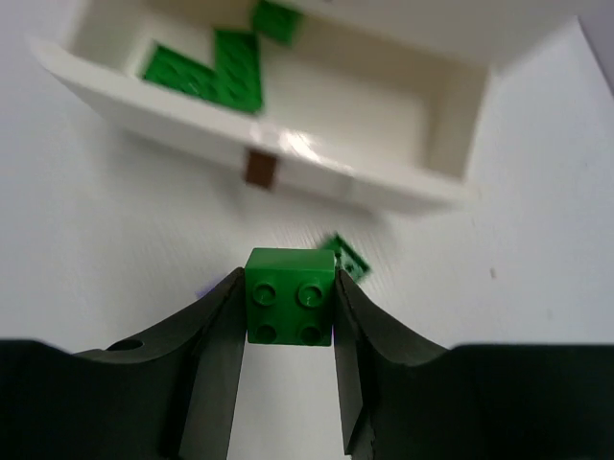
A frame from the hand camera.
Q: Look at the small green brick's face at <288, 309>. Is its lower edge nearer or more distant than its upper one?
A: More distant.
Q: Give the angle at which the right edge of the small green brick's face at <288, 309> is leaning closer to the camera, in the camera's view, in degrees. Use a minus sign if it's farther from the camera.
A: 3
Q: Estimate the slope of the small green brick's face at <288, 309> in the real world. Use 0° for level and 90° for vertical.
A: 24°.
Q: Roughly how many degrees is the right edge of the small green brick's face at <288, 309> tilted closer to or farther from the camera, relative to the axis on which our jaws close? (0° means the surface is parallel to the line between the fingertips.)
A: 0°.
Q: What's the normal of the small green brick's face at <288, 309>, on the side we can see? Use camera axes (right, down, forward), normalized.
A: (0.00, 0.32, -0.95)
